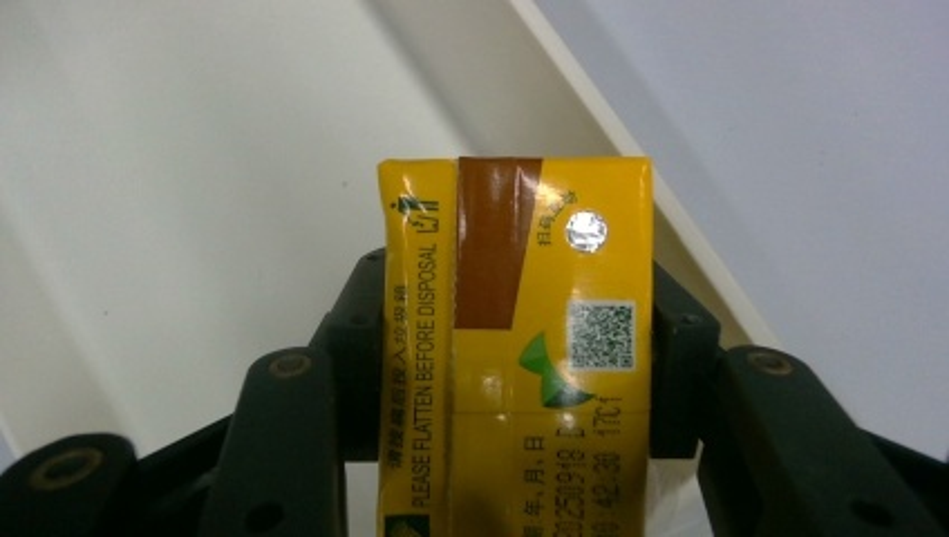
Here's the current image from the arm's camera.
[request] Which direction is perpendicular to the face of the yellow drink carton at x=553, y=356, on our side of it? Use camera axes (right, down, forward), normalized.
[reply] [0.00, -0.07, -1.00]
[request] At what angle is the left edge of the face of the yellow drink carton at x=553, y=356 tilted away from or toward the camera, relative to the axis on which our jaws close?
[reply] away from the camera by 1°
